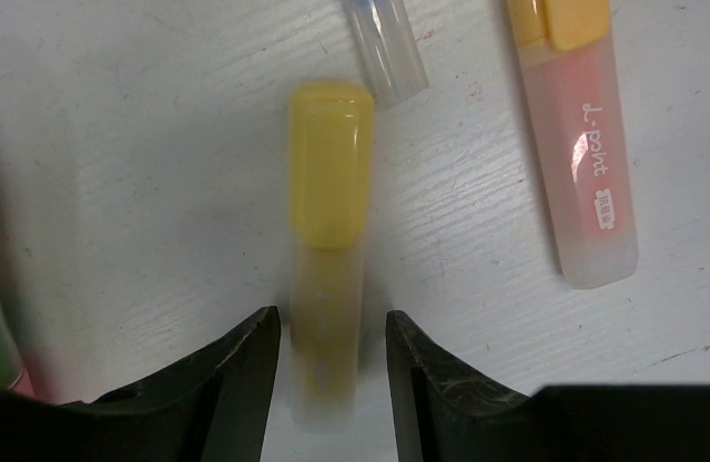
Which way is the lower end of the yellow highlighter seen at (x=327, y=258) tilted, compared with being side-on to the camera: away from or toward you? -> away
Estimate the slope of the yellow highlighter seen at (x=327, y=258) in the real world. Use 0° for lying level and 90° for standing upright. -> 2 degrees
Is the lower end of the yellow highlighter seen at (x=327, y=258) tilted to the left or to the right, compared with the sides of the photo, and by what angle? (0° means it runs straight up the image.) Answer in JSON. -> {"direction": "left", "degrees": 2}
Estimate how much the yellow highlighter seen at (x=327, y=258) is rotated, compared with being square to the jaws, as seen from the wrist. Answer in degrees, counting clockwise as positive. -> 3
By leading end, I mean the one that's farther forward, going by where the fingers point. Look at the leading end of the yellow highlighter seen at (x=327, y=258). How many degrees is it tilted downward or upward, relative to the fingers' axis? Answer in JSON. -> {"direction": "up", "degrees": 63}
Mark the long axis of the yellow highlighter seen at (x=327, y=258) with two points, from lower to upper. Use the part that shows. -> (x=322, y=430) and (x=333, y=83)
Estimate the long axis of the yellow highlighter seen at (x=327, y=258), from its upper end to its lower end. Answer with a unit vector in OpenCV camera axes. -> [-0.05, 0.95, 0.32]
